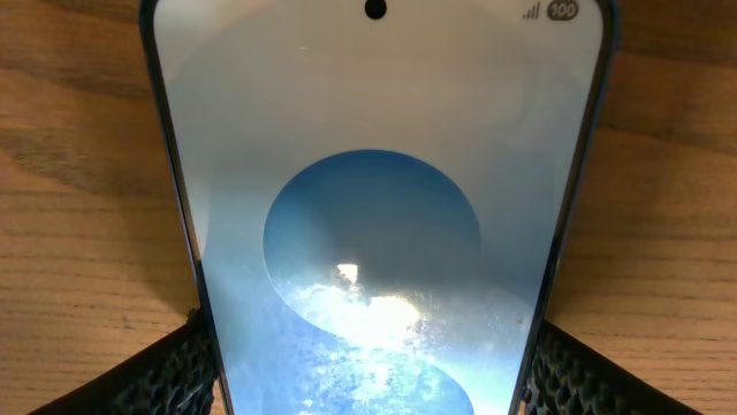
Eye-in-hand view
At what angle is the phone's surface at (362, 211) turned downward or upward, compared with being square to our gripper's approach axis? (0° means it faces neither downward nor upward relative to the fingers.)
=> 2 degrees up
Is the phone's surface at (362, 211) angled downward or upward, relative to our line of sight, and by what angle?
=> 25 degrees down
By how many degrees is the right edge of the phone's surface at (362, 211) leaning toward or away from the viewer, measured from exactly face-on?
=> 3 degrees toward
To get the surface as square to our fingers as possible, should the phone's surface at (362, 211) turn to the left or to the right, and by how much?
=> turn it 1 degree right
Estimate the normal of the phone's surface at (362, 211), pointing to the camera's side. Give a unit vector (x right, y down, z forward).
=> (-0.03, 0.41, -0.91)
